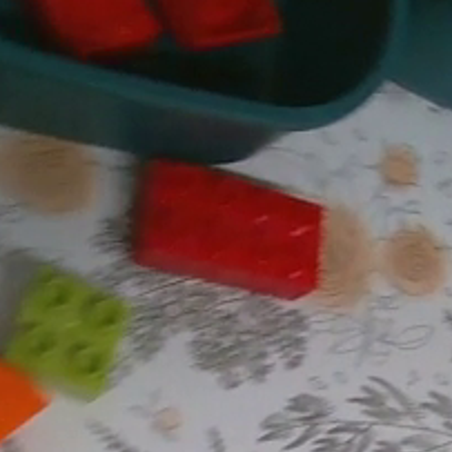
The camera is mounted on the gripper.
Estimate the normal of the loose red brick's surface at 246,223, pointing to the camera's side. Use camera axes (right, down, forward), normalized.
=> (0.39, -0.22, -0.89)
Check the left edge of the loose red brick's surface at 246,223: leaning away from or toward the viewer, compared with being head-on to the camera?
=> Toward
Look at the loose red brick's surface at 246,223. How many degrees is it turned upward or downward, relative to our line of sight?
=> 14° up
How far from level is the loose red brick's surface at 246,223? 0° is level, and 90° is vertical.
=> 5°
